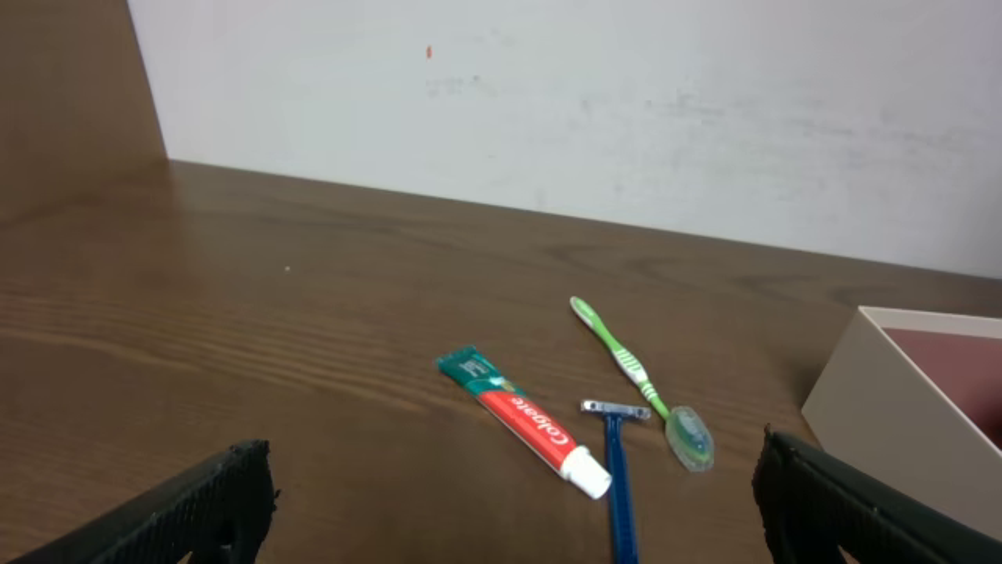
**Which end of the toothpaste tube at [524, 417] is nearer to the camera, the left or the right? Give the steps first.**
Ends: right [605, 492]; left [449, 348]
Axis, left to right (right, down, forward): (0.61, 0.41, -0.68)
Result: The right end

